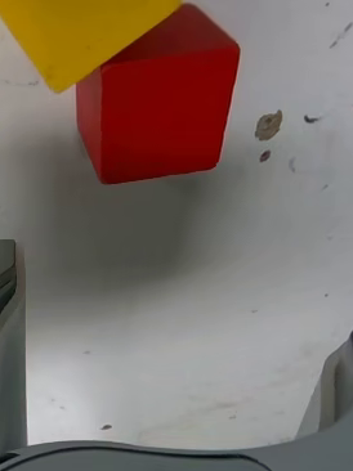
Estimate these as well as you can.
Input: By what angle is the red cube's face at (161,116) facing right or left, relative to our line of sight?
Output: right by 21°
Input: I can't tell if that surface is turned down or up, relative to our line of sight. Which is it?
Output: down
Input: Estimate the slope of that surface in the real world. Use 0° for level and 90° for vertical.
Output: 1°
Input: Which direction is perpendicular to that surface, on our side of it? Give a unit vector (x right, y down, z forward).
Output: (0.33, 0.63, -0.70)
